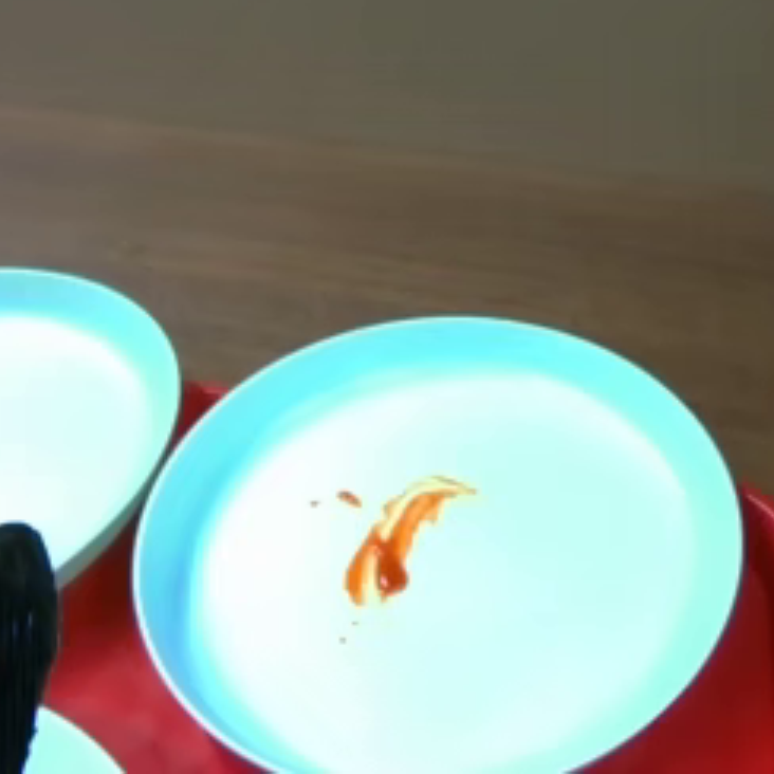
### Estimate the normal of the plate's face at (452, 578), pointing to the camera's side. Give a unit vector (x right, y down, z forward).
[-0.06, -0.74, -0.67]

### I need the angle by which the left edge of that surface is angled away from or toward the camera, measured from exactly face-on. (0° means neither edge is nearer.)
away from the camera by 2 degrees

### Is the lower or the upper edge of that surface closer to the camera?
the lower edge

